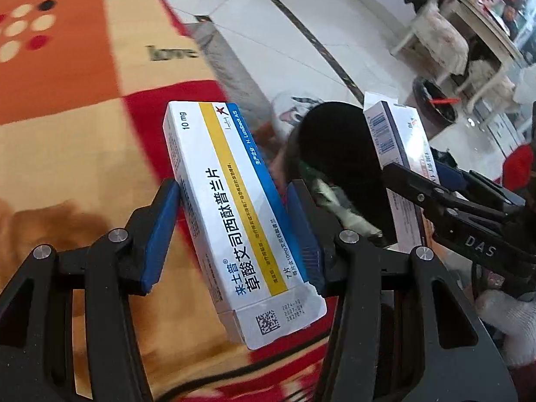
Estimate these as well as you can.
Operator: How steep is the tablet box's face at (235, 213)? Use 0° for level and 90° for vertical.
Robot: 2 degrees.
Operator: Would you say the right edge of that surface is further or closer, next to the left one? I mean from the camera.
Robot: Further.
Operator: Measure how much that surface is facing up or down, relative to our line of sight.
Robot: 20 degrees up.
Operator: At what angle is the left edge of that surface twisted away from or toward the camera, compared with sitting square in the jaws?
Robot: 17 degrees toward.
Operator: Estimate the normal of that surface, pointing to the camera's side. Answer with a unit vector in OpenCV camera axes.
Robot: x=0.41, y=-0.37, z=-0.83
